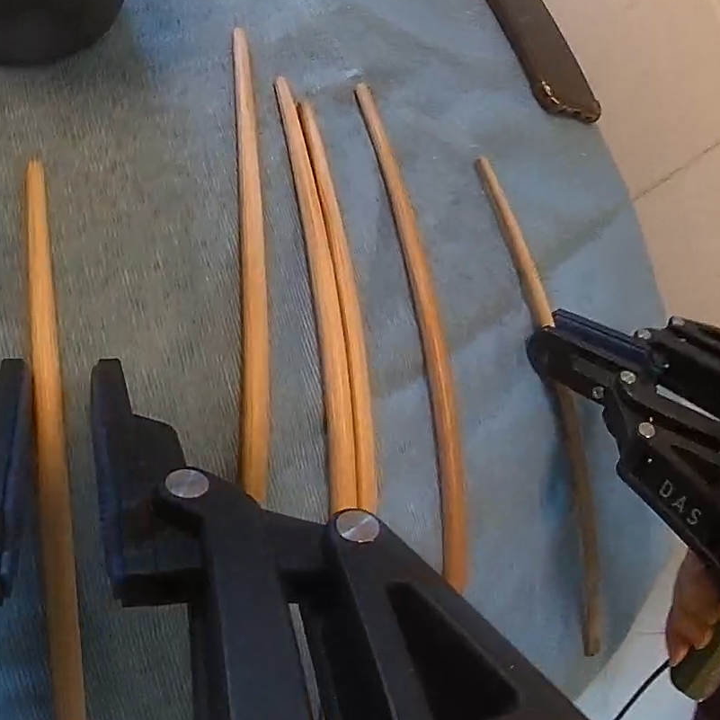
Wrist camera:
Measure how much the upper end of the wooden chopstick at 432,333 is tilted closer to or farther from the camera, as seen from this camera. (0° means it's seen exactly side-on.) Farther by 7°
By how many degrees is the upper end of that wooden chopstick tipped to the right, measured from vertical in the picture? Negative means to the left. -11
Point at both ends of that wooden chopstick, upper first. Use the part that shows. 359,83 and 454,592
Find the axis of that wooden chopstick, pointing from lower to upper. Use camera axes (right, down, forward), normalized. x=-0.19, y=-0.98, z=0.09
